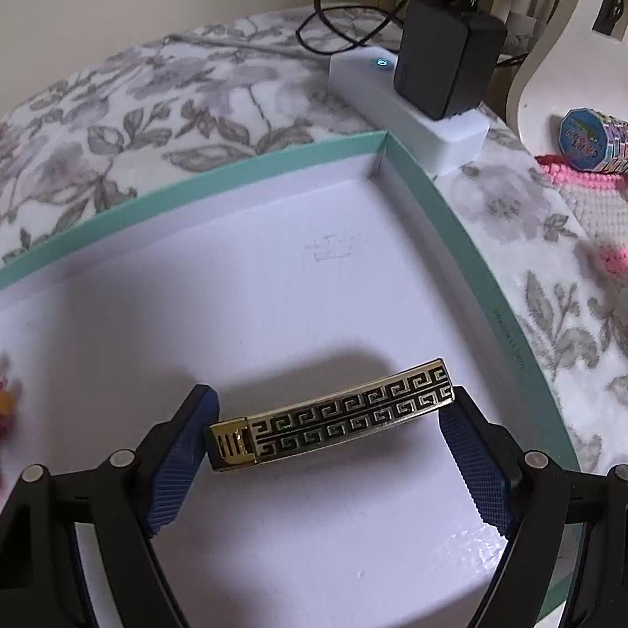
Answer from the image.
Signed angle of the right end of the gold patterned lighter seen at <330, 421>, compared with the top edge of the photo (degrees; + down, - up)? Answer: -16
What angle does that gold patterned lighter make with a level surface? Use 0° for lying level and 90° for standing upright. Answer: 3 degrees
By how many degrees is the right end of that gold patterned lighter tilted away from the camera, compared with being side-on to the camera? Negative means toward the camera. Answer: 1
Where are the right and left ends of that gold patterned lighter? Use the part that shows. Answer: <449, 379> and <207, 451>
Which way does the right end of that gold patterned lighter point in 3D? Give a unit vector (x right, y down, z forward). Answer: [0.96, -0.27, 0.06]
